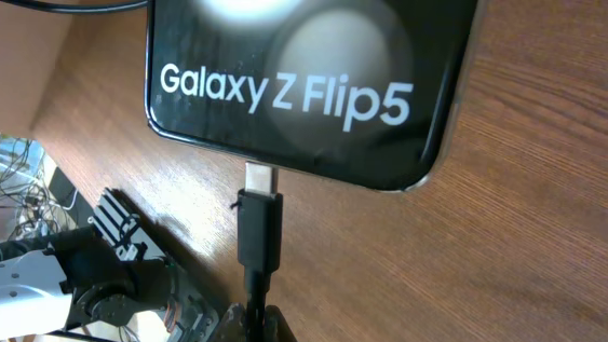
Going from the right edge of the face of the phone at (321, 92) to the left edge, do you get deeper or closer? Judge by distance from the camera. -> Deeper.
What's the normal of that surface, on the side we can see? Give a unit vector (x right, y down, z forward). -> (-0.38, 0.10, -0.92)
